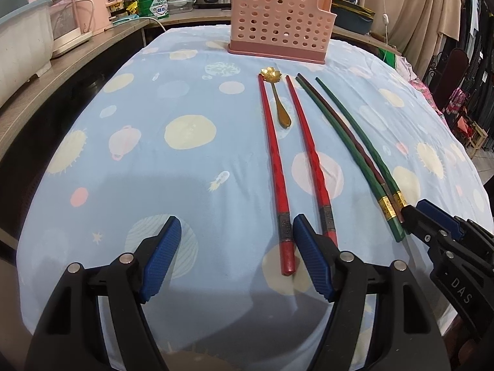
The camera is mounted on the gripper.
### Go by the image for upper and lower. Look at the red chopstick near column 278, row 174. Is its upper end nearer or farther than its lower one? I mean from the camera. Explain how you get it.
Ends: upper column 259, row 74; lower column 289, row 275
Axis, lower to upper (right, down, forward): [-0.03, -0.84, 0.54]
Result: farther

